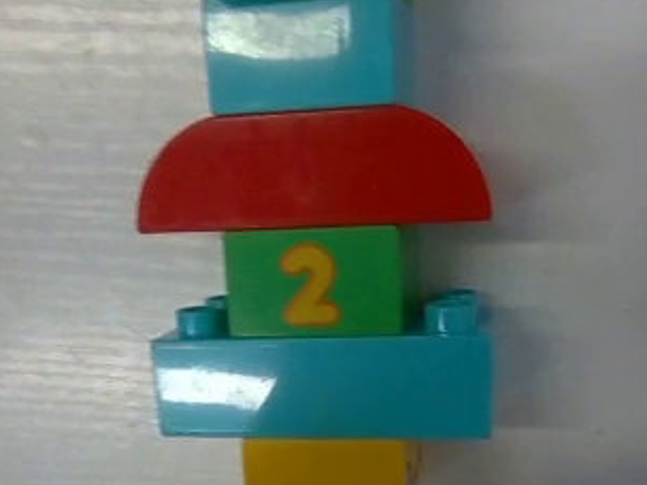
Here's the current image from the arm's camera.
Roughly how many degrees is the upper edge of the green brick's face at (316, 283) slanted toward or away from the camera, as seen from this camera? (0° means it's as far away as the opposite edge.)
8 degrees toward the camera
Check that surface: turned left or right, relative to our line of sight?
left
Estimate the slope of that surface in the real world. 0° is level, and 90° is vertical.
1 degree
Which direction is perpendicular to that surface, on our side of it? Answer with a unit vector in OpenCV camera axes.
[-0.22, 0.09, -0.97]
